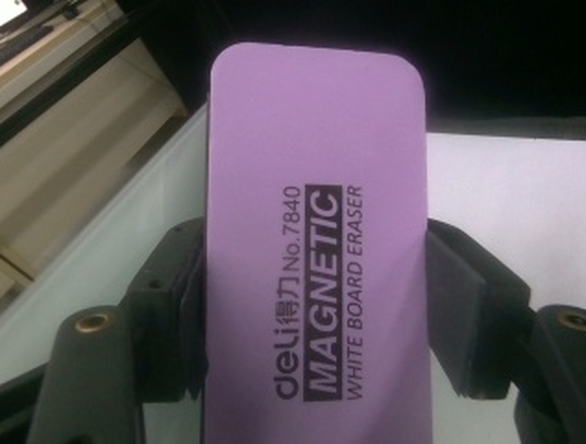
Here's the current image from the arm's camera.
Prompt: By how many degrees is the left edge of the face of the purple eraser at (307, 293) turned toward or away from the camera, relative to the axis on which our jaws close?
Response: toward by 6°

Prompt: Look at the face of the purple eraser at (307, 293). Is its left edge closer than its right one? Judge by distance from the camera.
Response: yes

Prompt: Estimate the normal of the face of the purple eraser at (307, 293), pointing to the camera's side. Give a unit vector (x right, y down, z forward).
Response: x=0.15, y=-0.09, z=-0.98

